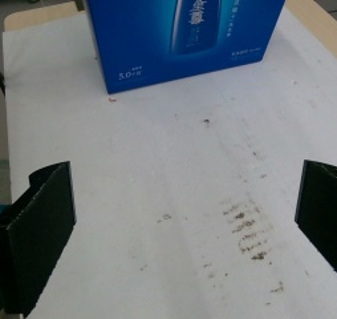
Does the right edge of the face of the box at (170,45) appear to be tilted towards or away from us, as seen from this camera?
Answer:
Away.
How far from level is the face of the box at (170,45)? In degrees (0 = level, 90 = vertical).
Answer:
90°.
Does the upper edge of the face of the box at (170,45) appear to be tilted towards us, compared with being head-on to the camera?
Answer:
Yes.
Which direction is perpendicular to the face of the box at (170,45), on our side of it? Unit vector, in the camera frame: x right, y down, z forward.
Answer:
x=0.29, y=0.82, z=-0.50
